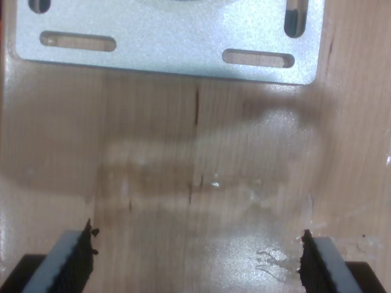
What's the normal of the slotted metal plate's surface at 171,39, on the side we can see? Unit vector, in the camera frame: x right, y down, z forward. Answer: x=0.03, y=0.18, z=-0.98
